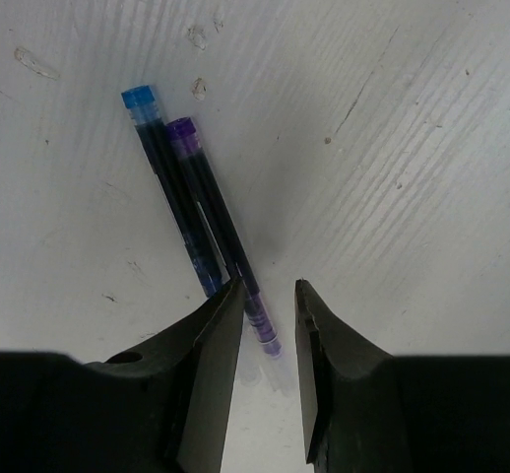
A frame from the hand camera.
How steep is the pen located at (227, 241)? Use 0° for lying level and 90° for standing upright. 1 degree
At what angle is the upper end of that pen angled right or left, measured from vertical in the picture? left by 23 degrees
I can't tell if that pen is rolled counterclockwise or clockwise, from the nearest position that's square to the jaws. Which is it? counterclockwise
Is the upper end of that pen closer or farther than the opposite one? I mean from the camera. closer
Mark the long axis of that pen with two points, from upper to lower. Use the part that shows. (176, 120) and (276, 357)
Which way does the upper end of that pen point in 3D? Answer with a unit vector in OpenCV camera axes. [-0.31, -0.82, -0.48]
